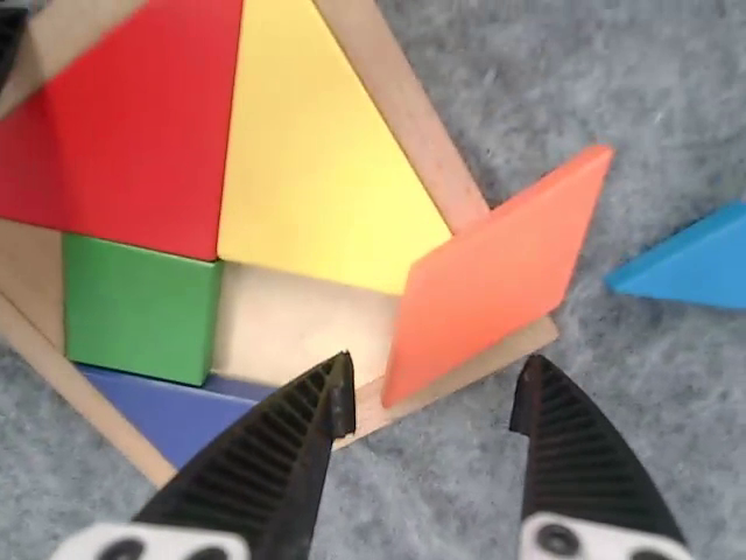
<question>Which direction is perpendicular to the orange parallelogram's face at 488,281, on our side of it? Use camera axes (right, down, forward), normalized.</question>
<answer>(-0.01, 0.40, -0.92)</answer>
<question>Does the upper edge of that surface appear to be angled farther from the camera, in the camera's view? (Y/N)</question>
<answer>N</answer>
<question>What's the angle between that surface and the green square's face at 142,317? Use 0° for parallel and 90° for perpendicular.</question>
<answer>1 deg</answer>
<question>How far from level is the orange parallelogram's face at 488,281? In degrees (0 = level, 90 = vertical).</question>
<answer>1 deg</answer>
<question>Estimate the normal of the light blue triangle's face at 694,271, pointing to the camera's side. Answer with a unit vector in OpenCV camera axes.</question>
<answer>(-0.04, 0.38, -0.92)</answer>
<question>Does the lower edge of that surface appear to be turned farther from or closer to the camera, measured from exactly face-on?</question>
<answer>farther from the camera</answer>
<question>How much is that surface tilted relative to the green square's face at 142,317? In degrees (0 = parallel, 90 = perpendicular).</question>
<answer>1 deg</answer>
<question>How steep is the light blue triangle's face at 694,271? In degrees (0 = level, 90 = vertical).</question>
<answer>1 deg</answer>
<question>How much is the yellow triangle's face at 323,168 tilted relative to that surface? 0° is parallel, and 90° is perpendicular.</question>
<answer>0 deg</answer>
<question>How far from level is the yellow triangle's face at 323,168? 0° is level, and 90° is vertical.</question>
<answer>2 deg</answer>
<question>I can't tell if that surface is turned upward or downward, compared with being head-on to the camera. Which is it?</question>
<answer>downward</answer>
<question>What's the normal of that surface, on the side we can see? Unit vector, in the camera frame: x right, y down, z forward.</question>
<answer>(-0.04, 0.39, -0.92)</answer>
